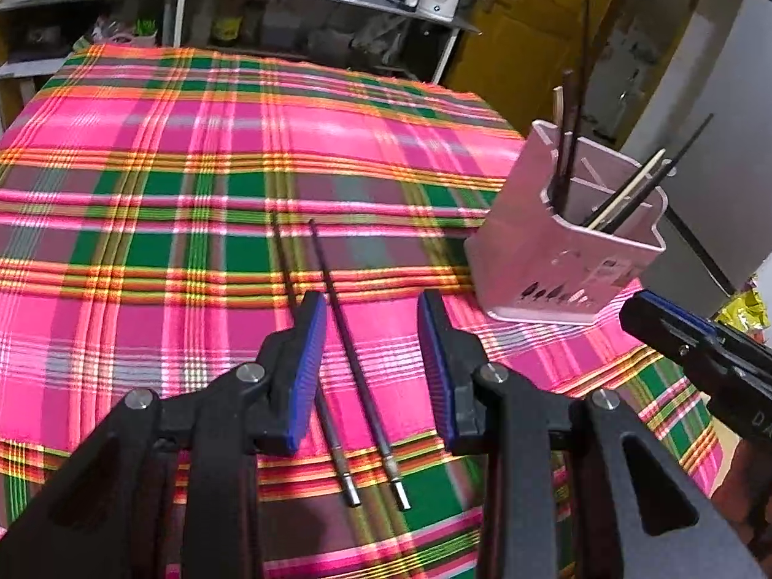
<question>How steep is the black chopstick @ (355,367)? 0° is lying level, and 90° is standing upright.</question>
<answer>0°</answer>
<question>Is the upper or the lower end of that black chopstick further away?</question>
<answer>upper</answer>
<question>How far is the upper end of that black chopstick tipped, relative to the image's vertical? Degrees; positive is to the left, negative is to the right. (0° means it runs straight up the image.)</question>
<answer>19</answer>
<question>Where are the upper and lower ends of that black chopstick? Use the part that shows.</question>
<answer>(310,219) and (407,510)</answer>
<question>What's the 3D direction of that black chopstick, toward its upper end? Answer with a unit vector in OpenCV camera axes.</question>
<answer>(-0.33, -0.81, 0.48)</answer>
